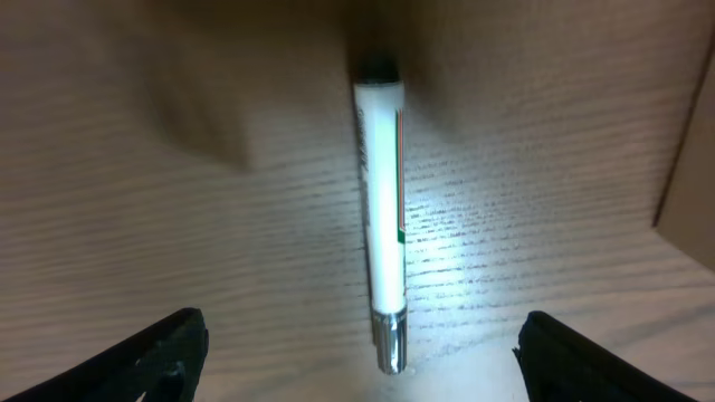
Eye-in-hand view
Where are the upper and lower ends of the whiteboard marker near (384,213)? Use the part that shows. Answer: (377,57) and (391,373)
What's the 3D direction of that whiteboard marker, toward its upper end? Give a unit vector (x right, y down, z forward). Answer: [-0.07, -0.89, -0.45]
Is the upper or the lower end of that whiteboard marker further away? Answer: Lower.
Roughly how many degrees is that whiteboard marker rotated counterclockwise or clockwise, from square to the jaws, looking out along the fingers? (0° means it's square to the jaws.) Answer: 4 degrees counterclockwise.
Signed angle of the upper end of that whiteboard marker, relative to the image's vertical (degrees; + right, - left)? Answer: -2
